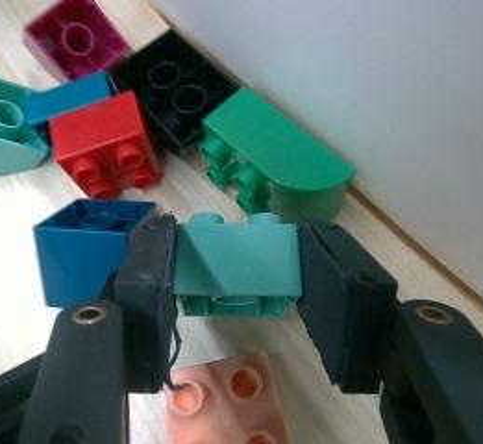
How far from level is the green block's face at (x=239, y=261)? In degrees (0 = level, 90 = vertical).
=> 10 degrees
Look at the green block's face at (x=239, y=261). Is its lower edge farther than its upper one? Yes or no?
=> No
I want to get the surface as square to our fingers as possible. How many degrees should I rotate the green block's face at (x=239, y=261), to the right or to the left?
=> Turn it left by 1 degree
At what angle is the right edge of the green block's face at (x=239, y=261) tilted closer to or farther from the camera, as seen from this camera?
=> Farther by 7 degrees
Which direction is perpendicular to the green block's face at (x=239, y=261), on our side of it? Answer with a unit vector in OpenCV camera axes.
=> x=0.12, y=-0.30, z=-0.95
